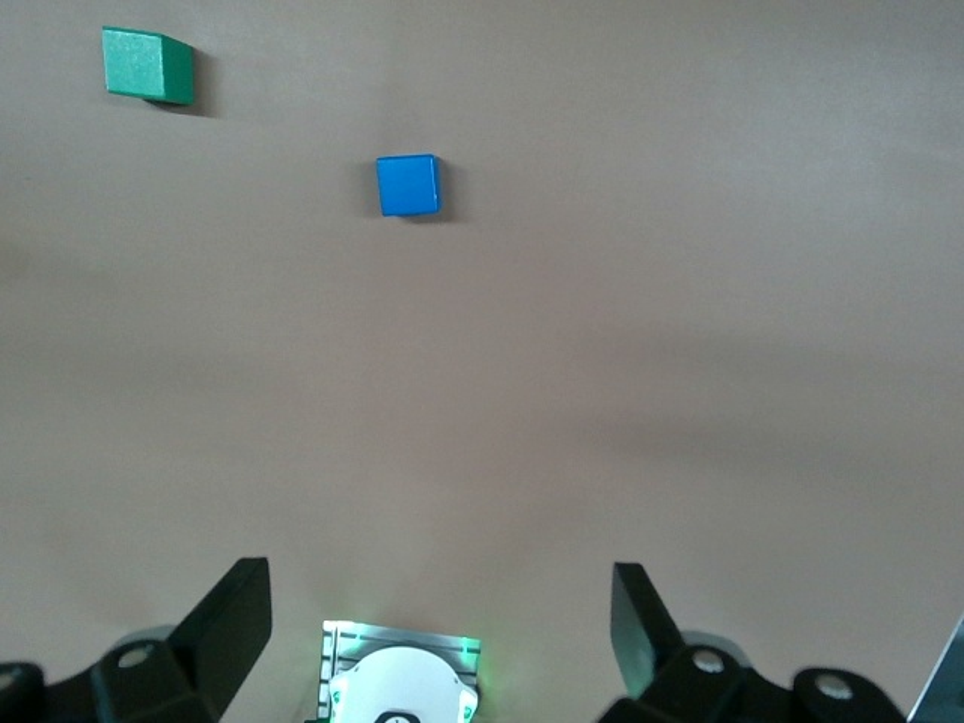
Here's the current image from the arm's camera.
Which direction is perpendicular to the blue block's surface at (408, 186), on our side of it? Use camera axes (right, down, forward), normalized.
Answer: (-0.10, 0.38, -0.92)
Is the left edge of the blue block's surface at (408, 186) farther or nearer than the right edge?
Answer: Farther
